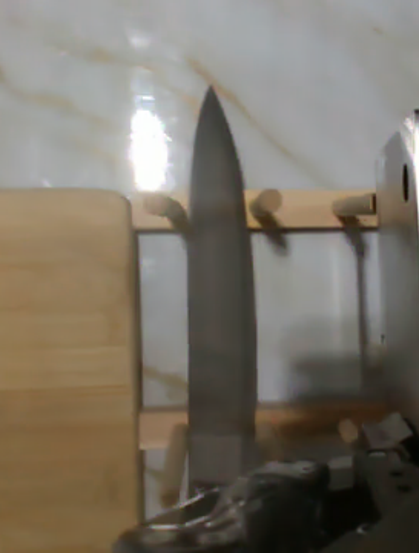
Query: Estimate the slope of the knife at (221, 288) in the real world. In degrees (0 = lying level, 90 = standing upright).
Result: 2 deg
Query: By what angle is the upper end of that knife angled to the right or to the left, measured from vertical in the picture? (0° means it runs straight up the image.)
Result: Left by 2 deg
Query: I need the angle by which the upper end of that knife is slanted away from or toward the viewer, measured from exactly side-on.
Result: Toward by 5 deg
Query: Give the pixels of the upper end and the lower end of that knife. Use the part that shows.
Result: (214, 88) and (227, 489)
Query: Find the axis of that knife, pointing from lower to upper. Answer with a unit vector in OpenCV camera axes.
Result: x=-0.03, y=-1.00, z=-0.07
